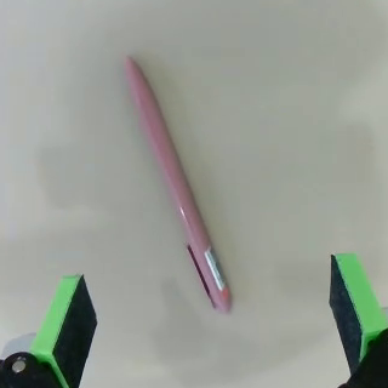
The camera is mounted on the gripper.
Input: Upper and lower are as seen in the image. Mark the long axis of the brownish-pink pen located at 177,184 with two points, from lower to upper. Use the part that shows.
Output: 226,311 and 130,57
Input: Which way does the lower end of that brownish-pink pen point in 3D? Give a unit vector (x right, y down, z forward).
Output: x=0.31, y=0.85, z=0.43
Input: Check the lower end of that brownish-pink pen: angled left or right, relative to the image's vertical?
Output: Right.
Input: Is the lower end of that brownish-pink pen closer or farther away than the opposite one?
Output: Farther away.
